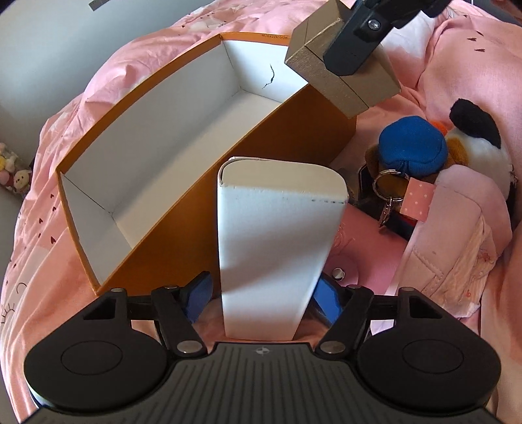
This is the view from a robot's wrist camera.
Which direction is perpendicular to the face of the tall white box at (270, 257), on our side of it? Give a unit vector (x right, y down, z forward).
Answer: [-0.07, 0.62, -0.78]
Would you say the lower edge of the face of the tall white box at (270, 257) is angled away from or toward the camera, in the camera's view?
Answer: Away.
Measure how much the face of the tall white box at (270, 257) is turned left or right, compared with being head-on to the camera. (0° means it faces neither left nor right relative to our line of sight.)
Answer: 3 degrees left.
